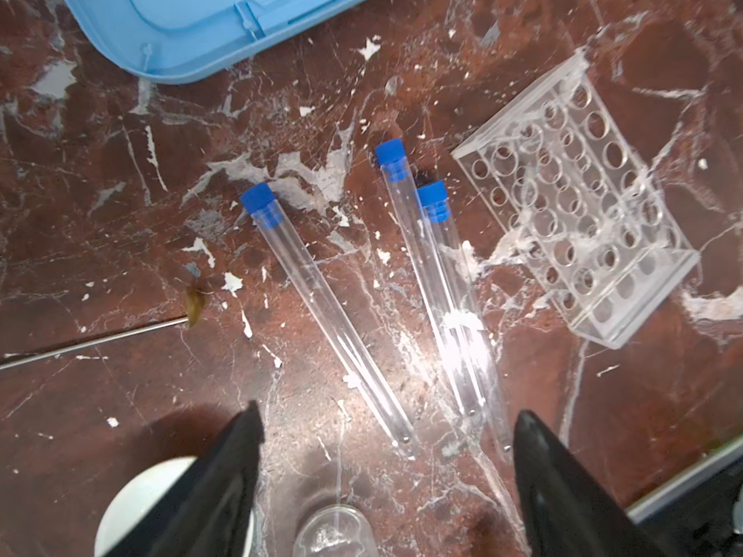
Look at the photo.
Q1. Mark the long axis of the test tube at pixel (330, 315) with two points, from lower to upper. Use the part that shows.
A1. (416, 455) and (251, 188)

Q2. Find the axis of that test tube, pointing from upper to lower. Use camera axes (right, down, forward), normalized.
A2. [0.53, 0.82, 0.22]

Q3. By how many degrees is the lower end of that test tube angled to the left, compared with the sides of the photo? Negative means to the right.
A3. -32

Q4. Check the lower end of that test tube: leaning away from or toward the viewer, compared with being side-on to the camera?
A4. away

